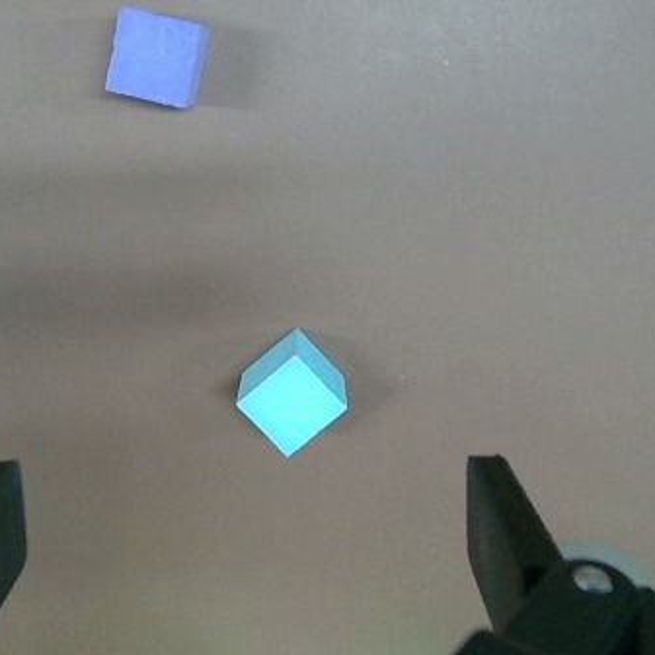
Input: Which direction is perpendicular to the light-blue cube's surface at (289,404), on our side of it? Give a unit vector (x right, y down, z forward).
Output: [0.02, 0.33, -0.94]
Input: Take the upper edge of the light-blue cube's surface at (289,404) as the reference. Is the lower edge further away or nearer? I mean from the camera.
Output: Further away
